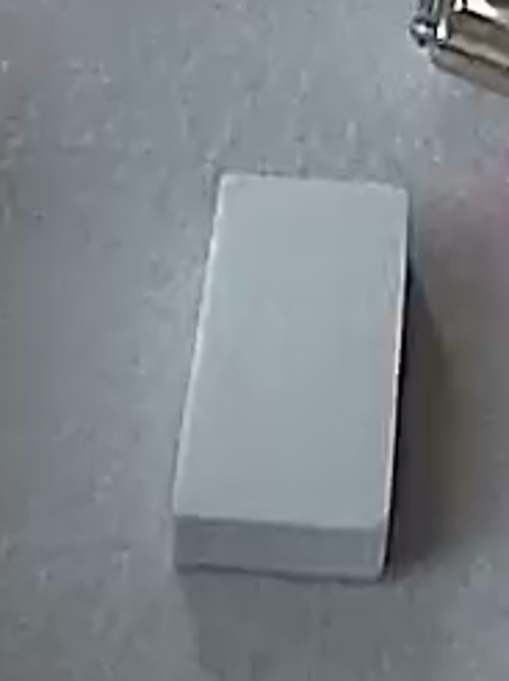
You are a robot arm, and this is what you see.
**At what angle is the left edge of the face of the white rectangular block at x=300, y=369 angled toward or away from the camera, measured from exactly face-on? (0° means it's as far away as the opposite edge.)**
0 degrees

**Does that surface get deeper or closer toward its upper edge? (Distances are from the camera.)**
deeper

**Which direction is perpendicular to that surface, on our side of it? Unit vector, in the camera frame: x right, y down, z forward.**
[-0.03, -0.63, -0.78]

